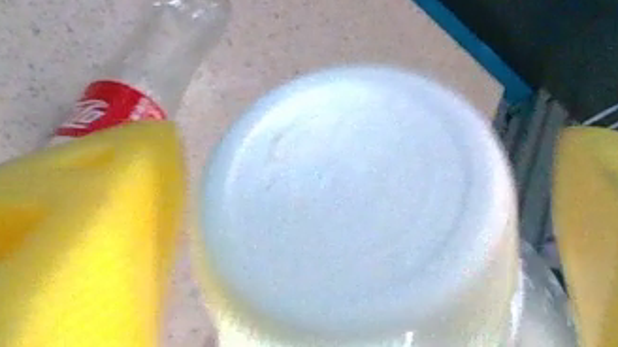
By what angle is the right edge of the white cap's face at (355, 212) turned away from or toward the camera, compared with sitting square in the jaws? Toward the camera by 3°
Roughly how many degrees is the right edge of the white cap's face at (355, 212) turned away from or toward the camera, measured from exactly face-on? Toward the camera by 4°
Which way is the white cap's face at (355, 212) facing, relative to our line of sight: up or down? Up
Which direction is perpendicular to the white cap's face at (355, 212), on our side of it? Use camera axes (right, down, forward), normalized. (-0.11, -0.38, -0.92)
